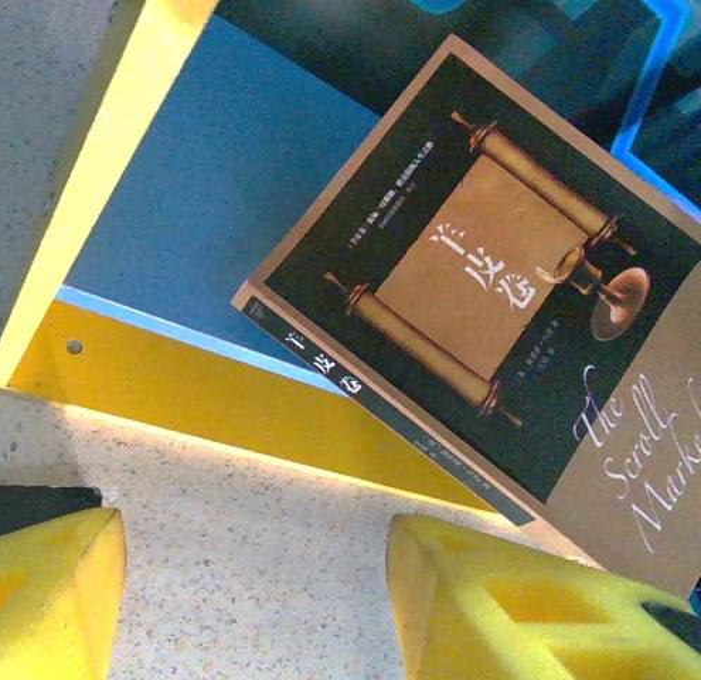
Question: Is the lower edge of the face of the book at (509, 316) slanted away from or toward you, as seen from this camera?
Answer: Toward me

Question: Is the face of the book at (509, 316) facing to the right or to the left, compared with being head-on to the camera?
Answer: To the right

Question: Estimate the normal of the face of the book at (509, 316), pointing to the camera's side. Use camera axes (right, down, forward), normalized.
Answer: (0.34, -0.13, -0.93)

